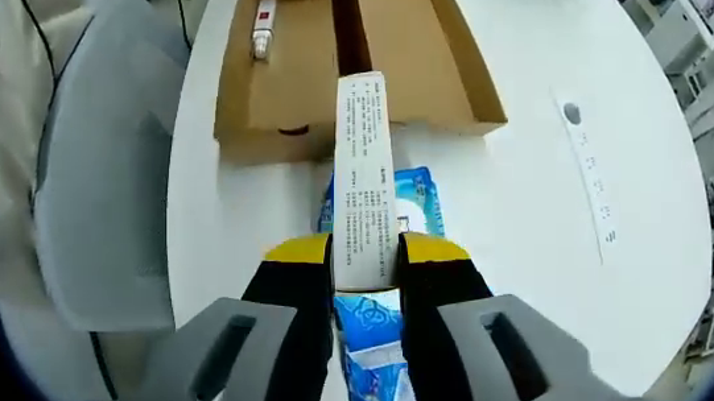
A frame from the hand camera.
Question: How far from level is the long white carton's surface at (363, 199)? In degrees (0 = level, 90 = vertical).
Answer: 9°

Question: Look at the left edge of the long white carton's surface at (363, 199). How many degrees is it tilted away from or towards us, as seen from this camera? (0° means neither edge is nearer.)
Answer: away from us by 5°

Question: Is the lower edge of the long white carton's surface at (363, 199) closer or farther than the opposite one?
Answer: closer

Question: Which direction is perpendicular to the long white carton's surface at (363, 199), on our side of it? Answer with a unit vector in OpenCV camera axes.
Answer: (-0.11, -0.25, -0.96)

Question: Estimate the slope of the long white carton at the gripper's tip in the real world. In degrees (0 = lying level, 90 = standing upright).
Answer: 4°

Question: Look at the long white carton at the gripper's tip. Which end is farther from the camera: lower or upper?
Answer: the upper end

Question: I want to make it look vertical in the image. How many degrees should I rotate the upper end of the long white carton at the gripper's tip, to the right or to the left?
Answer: 0°

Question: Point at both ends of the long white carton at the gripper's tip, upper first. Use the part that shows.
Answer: (363, 73) and (364, 291)

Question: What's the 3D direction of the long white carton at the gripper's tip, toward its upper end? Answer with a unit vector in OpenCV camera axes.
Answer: (0.01, -0.97, 0.24)

